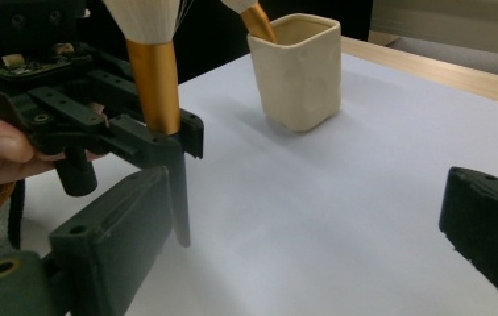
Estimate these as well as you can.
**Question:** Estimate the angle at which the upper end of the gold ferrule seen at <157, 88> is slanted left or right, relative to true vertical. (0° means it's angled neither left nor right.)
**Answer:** right by 13°

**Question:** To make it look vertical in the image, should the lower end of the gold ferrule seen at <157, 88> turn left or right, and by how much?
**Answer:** turn it left by 12°

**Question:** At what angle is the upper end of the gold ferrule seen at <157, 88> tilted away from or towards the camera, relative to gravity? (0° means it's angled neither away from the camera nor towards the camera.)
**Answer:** towards by 7°

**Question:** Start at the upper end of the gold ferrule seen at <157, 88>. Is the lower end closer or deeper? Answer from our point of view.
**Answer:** deeper

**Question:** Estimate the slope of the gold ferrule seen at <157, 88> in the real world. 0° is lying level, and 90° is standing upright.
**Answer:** 76°

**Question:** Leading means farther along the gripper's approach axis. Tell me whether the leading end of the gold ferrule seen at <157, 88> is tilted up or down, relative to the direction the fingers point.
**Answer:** down

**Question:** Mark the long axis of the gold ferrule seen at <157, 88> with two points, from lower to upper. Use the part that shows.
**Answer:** <167, 134> and <147, 38>

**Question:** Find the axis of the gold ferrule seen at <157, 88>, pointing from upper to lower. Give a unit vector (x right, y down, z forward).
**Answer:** [-0.02, 0.74, 0.68]

